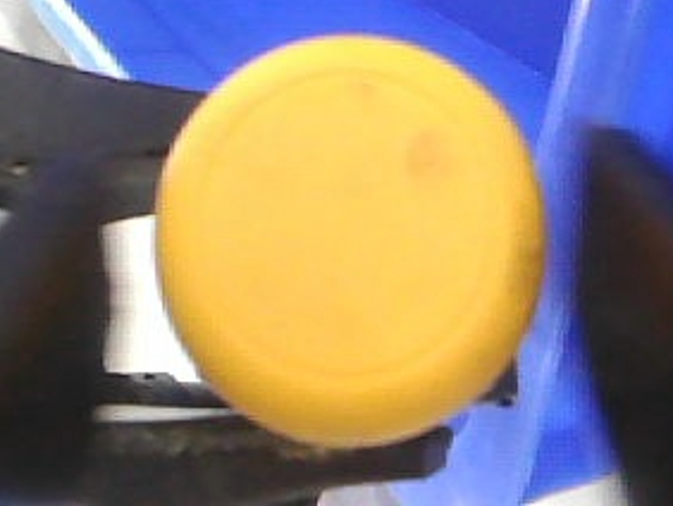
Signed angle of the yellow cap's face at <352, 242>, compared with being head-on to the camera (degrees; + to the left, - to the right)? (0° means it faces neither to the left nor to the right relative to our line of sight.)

-3

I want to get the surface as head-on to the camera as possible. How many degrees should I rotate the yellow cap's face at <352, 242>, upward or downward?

Turn it 6 deg downward.

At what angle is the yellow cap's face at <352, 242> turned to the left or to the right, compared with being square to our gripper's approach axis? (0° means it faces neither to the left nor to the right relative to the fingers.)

3 deg to the right.

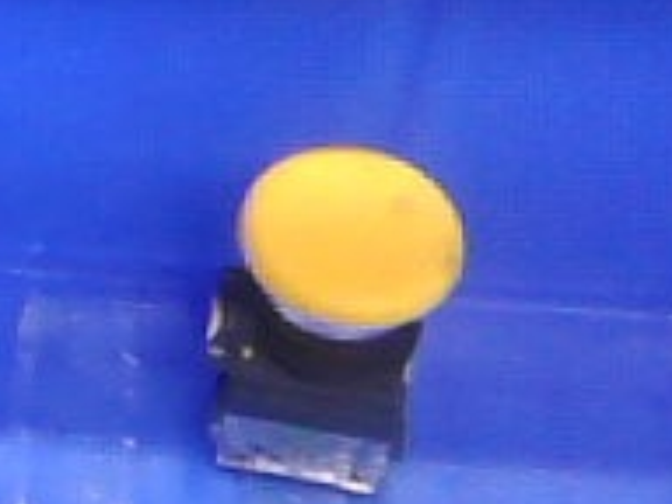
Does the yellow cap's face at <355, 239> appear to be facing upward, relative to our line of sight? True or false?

True.

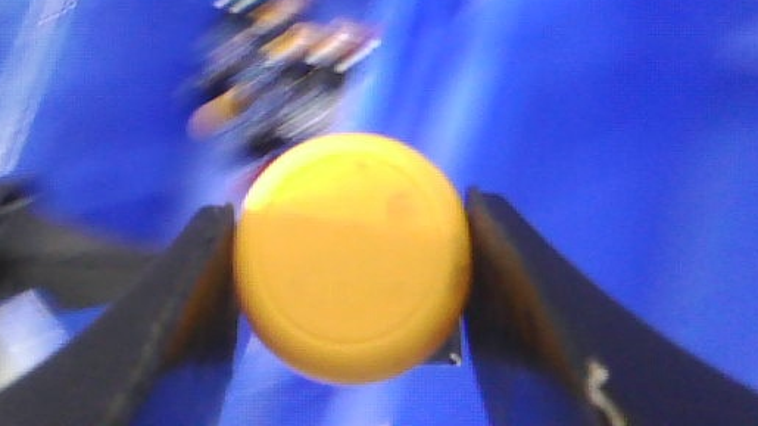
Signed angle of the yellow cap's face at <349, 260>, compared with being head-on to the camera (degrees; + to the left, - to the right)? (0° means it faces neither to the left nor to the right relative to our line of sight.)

2

